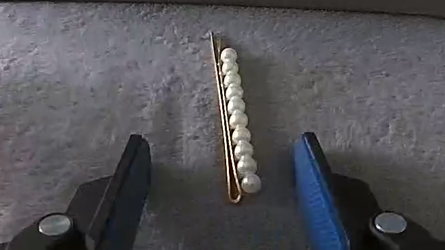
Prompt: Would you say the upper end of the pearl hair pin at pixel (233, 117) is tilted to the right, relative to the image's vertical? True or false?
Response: False

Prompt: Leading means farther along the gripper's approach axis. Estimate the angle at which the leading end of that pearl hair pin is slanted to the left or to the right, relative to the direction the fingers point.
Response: 7° to the left

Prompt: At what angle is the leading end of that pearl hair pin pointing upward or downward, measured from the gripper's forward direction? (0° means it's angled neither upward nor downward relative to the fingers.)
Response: 31° upward

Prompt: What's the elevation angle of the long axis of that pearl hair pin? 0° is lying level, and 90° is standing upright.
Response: 1°

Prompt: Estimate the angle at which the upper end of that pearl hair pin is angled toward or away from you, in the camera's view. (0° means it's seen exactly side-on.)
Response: 35° away from me

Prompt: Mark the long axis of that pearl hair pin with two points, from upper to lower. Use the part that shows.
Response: (220, 32) and (246, 201)

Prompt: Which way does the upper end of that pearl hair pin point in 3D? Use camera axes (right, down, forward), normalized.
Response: x=-0.11, y=-0.83, z=0.54

